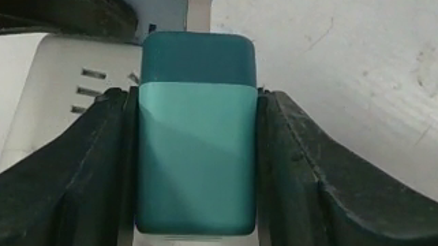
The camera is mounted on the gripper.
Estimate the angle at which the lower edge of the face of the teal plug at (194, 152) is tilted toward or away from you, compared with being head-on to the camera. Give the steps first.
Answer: Normal (right, down, forward): x=0.14, y=-0.24, z=-0.96
Result: 11° toward
